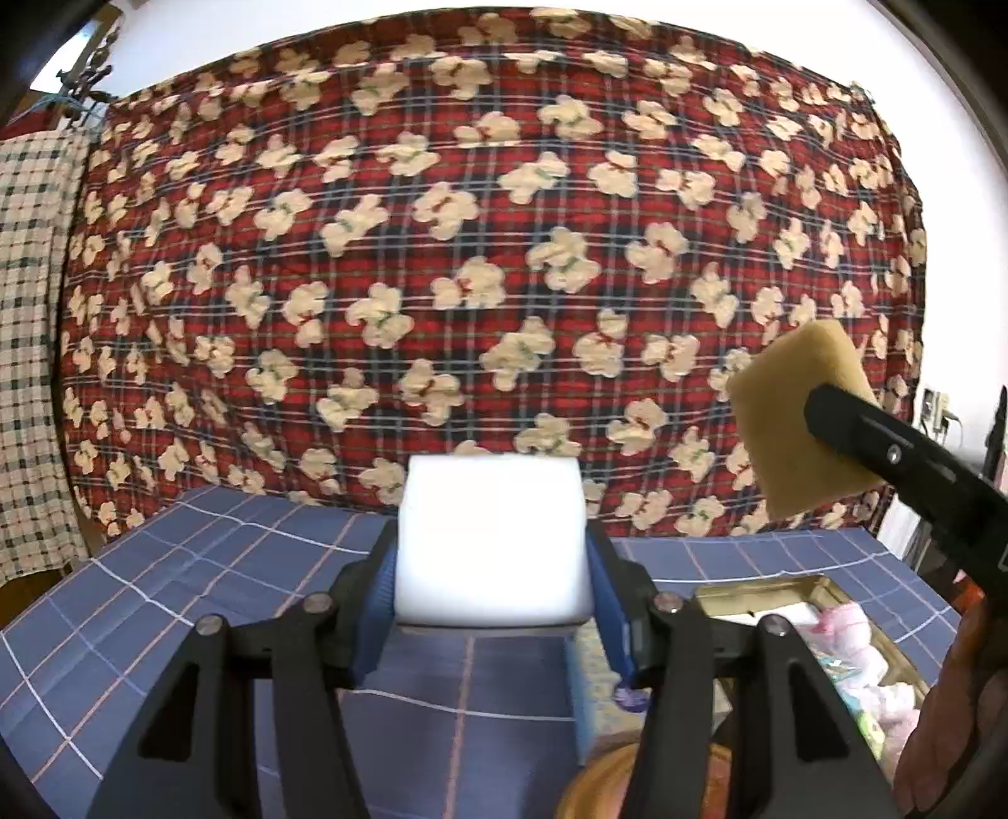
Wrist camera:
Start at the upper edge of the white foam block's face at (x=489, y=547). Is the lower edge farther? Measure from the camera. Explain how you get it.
Normal (right, down, forward): x=0.11, y=-0.66, z=-0.74
Result: no
